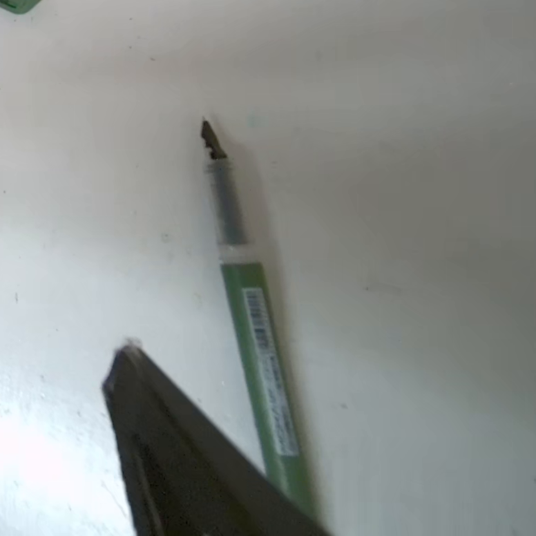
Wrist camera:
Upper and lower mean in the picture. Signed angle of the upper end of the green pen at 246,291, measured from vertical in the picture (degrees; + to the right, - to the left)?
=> -13
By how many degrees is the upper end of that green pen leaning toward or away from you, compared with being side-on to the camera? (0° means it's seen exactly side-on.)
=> 4 deg toward me.
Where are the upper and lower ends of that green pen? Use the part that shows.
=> 207,120 and 295,513
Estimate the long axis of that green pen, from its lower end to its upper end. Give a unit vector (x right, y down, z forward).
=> [-0.14, -0.99, -0.03]
